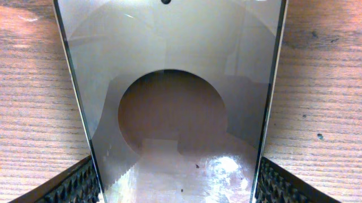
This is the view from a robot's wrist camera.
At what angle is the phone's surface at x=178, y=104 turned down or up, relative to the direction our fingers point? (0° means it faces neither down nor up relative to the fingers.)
up by 4°
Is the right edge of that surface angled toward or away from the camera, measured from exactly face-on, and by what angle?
toward the camera by 3°
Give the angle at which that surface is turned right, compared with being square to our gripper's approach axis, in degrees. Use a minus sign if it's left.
-1
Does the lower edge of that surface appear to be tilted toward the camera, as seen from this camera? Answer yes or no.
no
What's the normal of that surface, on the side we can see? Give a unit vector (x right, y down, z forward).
x=-0.04, y=0.37, z=-0.93
